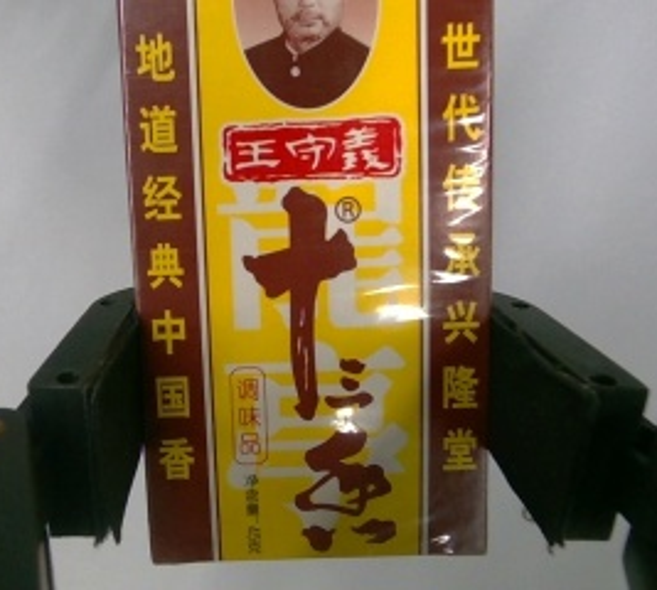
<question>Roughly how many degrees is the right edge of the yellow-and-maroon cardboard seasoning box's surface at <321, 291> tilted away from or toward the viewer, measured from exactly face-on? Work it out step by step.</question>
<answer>Normal (right, down, forward): (0.11, 0.12, -0.99)
Result: 6° away.</answer>
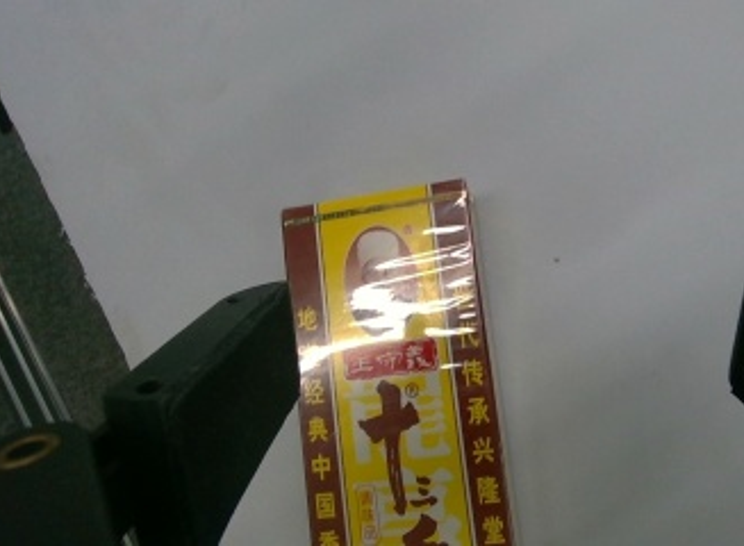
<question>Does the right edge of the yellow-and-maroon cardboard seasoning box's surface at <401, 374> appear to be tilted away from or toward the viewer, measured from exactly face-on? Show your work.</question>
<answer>Normal (right, down, forward): (-0.29, -0.09, -0.95)
Result: Toward.</answer>
